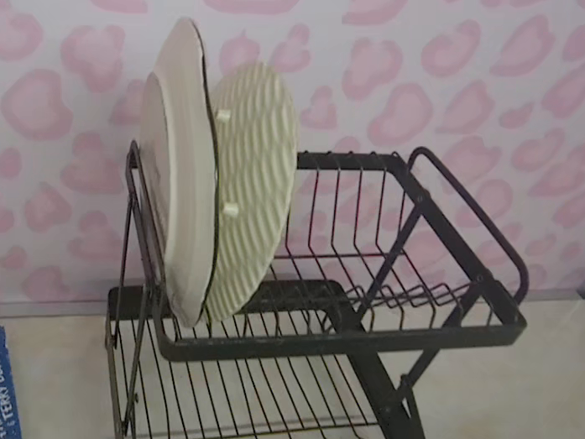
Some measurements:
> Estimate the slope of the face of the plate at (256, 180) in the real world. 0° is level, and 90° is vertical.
74 degrees
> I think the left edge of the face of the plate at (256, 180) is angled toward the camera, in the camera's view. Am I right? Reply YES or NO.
NO
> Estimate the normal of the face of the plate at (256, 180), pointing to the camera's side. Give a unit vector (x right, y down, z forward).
x=-0.65, y=0.02, z=-0.76
